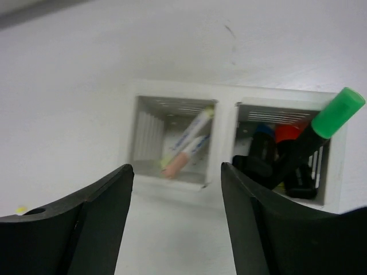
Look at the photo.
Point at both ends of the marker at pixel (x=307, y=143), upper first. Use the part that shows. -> (x=356, y=92) and (x=265, y=186)
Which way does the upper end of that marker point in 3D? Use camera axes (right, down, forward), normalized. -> (0.31, -0.70, -0.65)
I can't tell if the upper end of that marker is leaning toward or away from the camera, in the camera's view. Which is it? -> Toward the camera
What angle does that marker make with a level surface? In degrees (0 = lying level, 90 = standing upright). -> 39°
